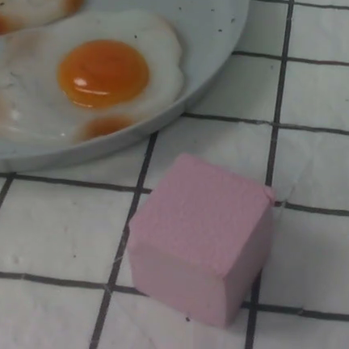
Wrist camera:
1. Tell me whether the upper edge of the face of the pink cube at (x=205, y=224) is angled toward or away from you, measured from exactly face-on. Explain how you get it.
Normal (right, down, forward): [-0.05, -0.60, -0.80]
Result: away from me
